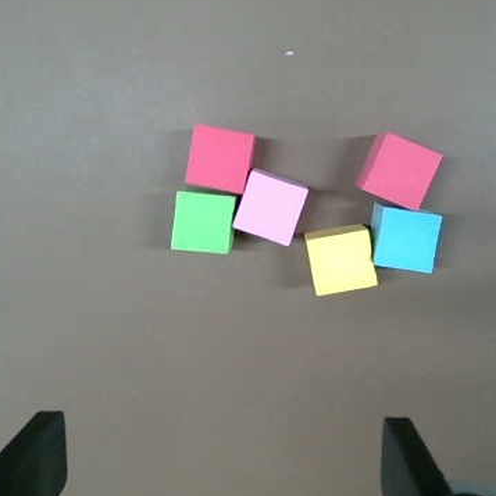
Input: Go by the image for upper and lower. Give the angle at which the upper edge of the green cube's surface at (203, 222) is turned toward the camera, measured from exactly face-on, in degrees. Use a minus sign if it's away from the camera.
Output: 6
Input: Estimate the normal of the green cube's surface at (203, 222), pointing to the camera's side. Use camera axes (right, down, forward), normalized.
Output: (-0.07, 0.16, -0.99)
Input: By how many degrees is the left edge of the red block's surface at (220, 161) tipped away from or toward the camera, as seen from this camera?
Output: away by 7 deg
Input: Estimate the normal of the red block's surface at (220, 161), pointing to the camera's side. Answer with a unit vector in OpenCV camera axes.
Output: (-0.08, 0.16, -0.98)
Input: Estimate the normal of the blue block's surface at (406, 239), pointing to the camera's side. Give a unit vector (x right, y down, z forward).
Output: (-0.08, 0.16, -0.98)
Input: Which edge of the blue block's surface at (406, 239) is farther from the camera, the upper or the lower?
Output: lower
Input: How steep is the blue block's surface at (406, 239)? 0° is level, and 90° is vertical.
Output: 1 deg
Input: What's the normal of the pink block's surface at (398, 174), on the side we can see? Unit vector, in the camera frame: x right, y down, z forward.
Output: (-0.07, 0.17, -0.98)
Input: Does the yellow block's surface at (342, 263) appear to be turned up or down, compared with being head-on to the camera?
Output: down
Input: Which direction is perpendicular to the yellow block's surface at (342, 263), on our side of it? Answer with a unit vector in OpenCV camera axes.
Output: (-0.07, 0.15, -0.99)
